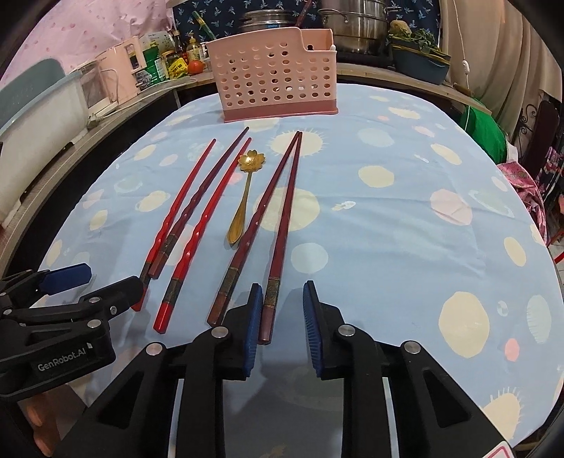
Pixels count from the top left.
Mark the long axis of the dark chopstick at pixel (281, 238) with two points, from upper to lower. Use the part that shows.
(301, 132) and (262, 344)

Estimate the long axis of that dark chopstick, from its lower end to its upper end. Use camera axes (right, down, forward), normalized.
(0.14, -0.76, 0.63)

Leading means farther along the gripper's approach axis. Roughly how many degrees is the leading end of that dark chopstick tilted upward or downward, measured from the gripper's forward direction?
Upward by 38°.

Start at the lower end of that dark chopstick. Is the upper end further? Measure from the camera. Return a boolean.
True

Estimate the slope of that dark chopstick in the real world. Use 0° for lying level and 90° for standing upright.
0°.

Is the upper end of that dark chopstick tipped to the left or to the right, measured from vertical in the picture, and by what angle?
To the right by 10°.

